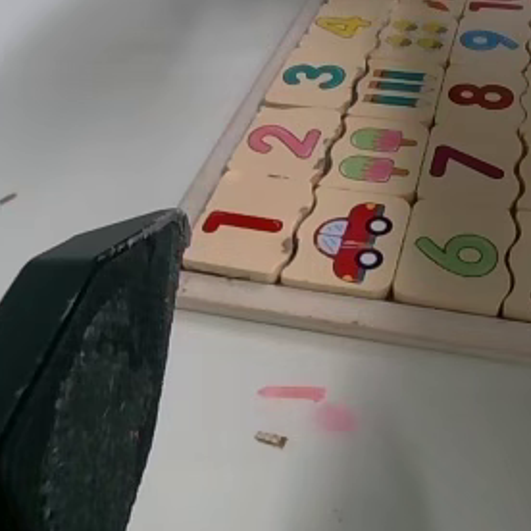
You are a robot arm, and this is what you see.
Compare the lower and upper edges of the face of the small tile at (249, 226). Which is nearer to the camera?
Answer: lower
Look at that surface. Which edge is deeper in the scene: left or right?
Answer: left
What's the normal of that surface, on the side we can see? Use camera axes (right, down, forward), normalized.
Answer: [-0.13, -0.71, -0.69]
